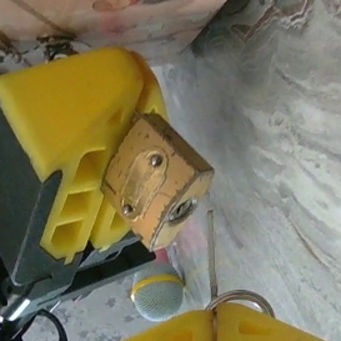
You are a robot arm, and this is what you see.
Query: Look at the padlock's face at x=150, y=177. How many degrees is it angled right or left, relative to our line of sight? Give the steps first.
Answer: Normal (right, down, forward): [-0.46, 0.04, -0.89]
Result: Left by 30 degrees.
